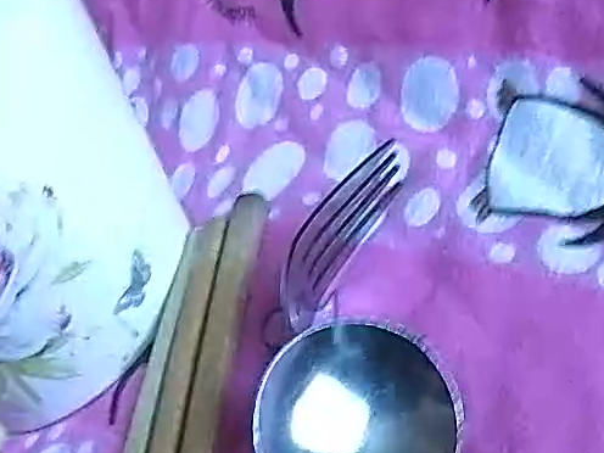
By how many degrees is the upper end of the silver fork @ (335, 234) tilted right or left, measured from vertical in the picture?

Right by 33°.

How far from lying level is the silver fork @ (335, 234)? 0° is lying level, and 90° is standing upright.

1°.

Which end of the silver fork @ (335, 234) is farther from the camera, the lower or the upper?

The upper end.

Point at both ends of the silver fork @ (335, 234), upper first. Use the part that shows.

(396, 143) and (277, 328)

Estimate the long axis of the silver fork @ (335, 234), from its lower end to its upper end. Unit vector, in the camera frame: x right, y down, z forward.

(0.46, -0.71, 0.54)

